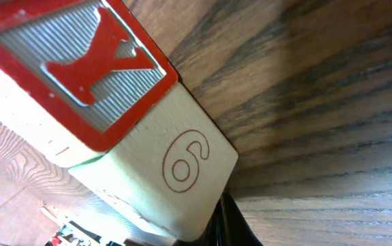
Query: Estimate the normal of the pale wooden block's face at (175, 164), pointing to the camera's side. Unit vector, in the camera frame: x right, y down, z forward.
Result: [0.62, -0.17, -0.76]
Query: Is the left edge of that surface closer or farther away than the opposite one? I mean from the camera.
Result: closer
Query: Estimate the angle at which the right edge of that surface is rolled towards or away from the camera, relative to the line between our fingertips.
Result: away by 44°
